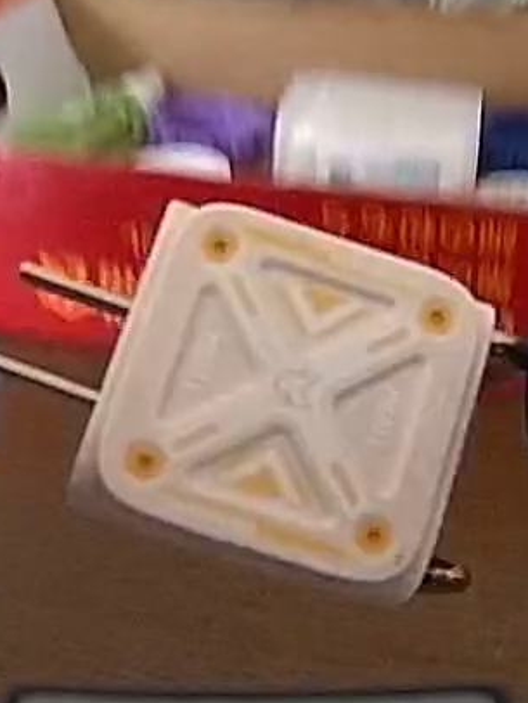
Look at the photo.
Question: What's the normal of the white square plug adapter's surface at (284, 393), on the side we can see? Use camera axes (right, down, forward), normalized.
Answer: [0.05, -0.43, -0.90]

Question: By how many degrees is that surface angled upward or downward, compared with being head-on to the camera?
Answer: up by 24 degrees

